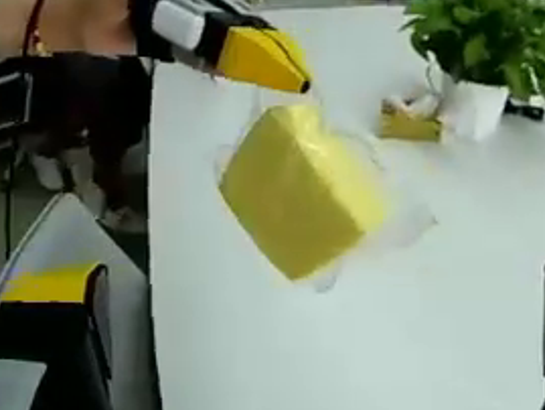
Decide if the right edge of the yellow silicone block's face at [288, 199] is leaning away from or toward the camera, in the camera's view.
Toward.
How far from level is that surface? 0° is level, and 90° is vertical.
74°.
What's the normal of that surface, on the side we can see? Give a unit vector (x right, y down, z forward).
(-0.60, 0.27, -0.76)
